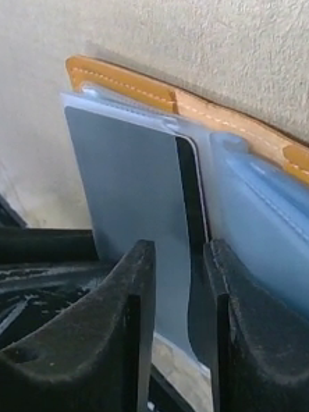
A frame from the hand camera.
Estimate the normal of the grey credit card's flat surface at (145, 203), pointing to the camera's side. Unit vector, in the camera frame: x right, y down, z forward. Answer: (-0.70, 0.45, -0.55)
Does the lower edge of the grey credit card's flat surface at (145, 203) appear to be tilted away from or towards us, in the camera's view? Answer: Away.
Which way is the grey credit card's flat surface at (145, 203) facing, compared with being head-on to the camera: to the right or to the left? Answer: Left.
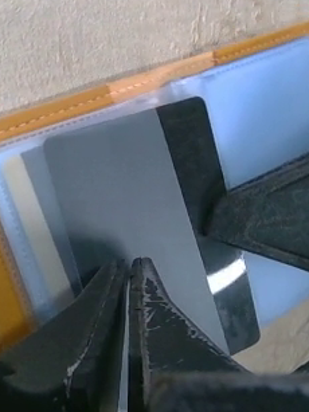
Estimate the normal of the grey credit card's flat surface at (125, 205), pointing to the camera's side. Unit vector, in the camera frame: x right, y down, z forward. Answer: (0.48, 0.07, -0.87)
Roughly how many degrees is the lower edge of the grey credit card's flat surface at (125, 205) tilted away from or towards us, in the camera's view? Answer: 4 degrees away.
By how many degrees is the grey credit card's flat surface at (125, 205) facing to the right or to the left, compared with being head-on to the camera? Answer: 26 degrees right.
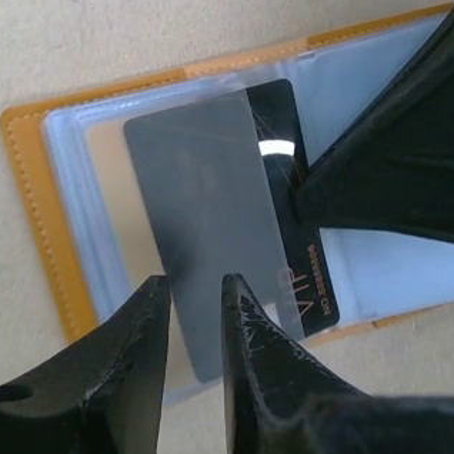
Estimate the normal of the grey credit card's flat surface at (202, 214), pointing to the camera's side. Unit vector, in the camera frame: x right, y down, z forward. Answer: (0.15, 0.17, -0.97)
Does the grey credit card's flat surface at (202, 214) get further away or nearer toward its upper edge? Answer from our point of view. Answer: Nearer.
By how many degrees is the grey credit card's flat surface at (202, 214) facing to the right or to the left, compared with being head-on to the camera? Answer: 6 degrees right.
